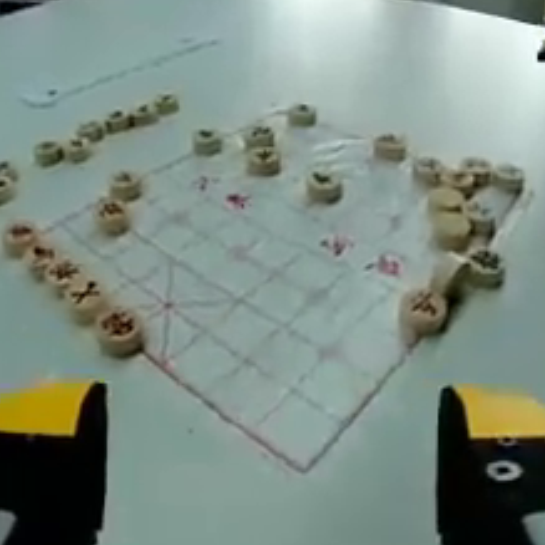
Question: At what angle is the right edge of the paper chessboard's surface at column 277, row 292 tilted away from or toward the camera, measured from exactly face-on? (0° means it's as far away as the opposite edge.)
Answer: 1° toward

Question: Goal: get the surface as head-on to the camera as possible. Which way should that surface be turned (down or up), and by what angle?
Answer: turn it 46° down

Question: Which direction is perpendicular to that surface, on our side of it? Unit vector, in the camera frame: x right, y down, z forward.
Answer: (-0.02, -0.75, -0.67)

